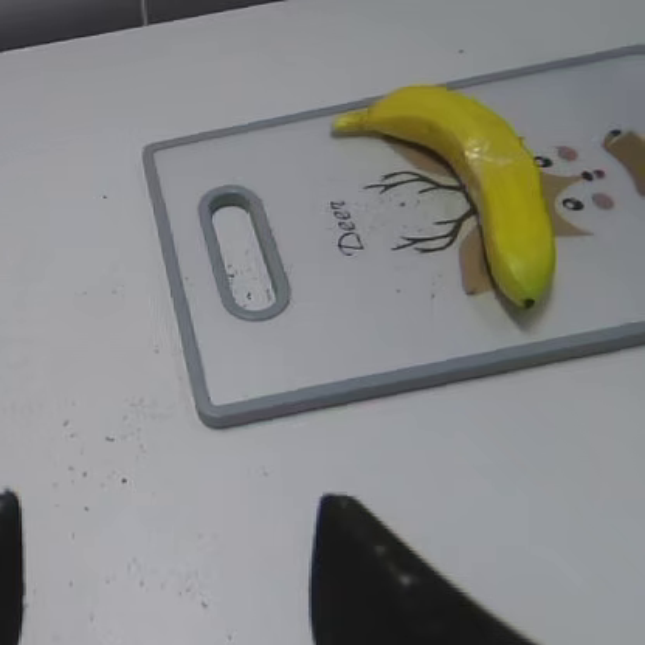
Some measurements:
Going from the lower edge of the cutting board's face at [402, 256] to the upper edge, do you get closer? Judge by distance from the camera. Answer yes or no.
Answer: No.
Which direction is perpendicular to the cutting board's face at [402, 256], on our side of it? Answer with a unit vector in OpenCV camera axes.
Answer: x=0.05, y=-0.61, z=-0.79
